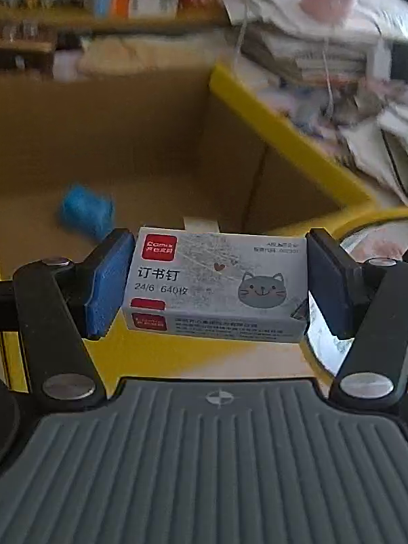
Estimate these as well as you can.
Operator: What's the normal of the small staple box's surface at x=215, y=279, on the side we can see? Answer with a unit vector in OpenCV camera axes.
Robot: [-0.06, -0.54, -0.84]
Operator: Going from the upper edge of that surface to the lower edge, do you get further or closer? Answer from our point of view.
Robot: Closer.
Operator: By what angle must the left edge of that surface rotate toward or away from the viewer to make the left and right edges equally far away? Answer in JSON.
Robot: {"turn": "toward", "degrees": 3}
